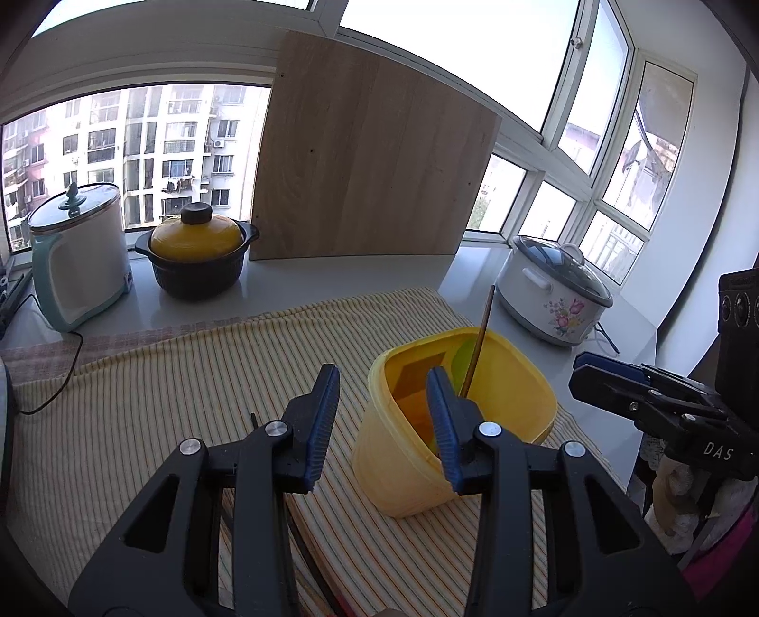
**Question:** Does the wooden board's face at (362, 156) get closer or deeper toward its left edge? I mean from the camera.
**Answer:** Closer.

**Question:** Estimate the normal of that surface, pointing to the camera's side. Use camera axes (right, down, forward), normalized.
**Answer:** [0.52, 0.57, -0.64]

